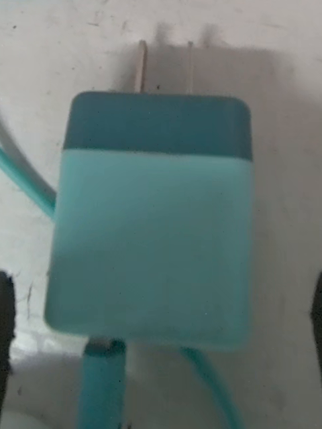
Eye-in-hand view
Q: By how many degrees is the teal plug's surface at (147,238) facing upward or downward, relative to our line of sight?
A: Down by 6°.
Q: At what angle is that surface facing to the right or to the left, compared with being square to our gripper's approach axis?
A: Left by 9°.
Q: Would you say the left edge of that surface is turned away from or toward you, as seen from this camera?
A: Away.
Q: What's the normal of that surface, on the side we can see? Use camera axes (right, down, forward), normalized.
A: [-0.12, 0.07, -0.99]
